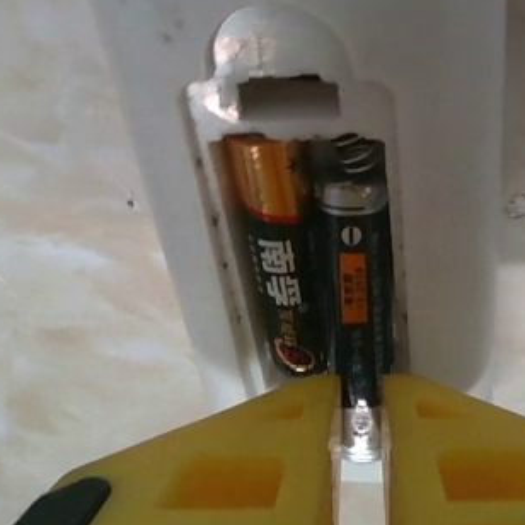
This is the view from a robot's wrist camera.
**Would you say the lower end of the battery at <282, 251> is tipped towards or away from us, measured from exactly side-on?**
away from us

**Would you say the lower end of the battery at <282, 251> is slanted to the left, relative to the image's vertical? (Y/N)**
N

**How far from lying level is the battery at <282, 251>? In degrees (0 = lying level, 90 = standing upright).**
0°

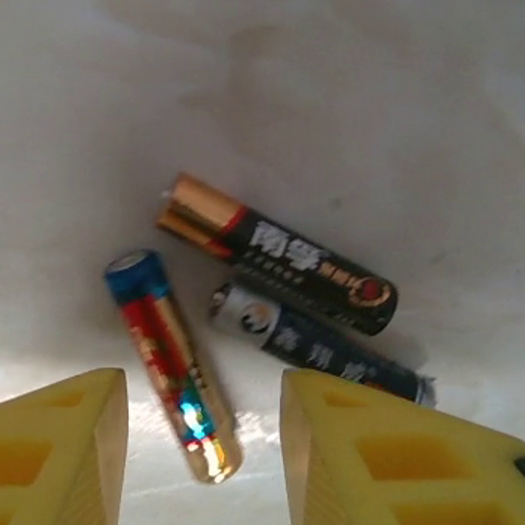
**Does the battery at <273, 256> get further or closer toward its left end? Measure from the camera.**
closer

